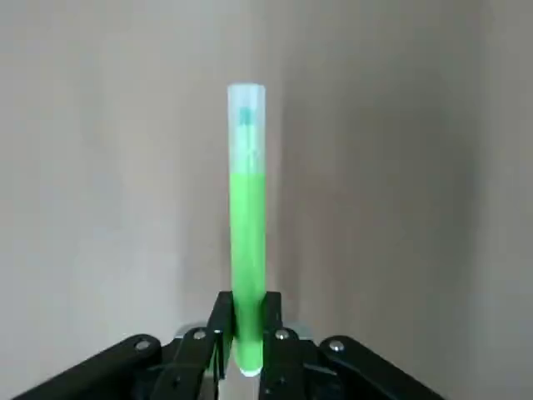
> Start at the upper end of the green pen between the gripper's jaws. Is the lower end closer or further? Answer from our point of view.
Further.
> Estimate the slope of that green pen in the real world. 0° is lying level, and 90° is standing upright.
4°.
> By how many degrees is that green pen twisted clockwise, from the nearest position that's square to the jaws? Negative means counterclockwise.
0
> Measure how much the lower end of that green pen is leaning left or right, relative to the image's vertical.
Right by 1°.
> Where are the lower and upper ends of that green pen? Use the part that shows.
(249, 376) and (247, 83)
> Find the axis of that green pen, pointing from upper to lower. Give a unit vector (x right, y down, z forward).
(0.00, 1.00, 0.10)
